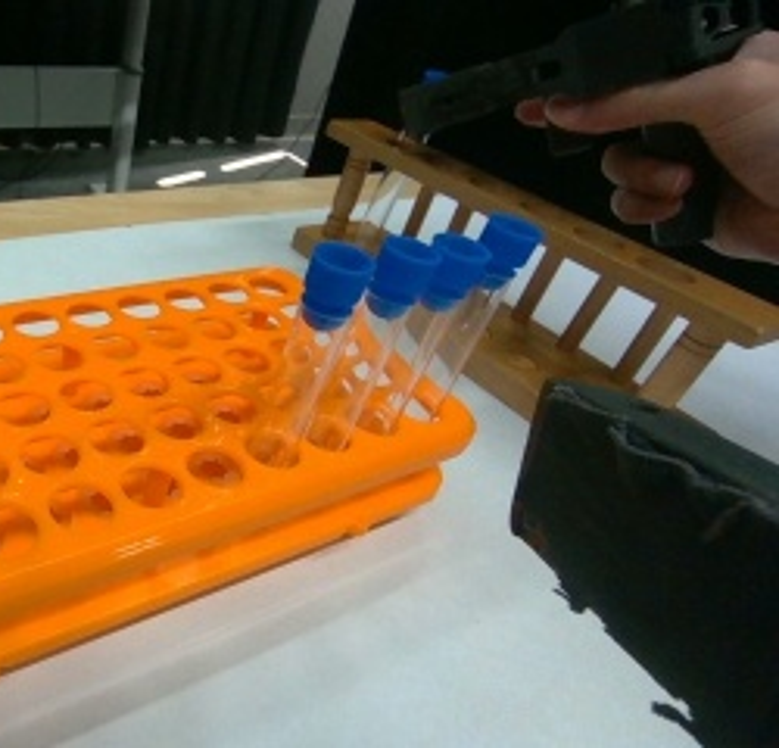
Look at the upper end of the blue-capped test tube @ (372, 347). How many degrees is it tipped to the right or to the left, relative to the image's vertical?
22° to the right.
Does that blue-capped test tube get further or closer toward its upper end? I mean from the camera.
Closer.
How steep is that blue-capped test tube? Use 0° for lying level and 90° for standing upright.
87°.
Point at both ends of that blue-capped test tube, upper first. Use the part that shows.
(415, 239) and (331, 450)
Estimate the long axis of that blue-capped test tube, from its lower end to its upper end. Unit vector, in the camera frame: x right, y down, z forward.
x=0.31, y=-0.77, z=-0.55
